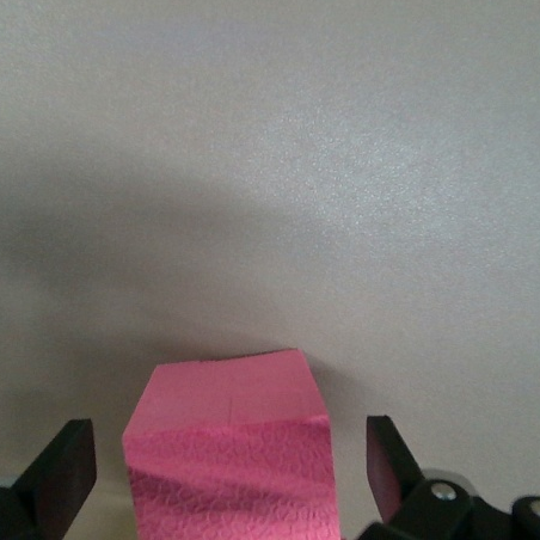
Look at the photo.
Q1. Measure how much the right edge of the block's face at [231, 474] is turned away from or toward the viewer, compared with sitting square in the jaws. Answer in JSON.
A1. {"direction": "away", "degrees": 2}

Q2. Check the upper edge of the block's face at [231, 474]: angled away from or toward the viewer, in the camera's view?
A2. toward

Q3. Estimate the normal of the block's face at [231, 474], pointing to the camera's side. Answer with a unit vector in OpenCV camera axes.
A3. x=0.06, y=0.13, z=-0.99

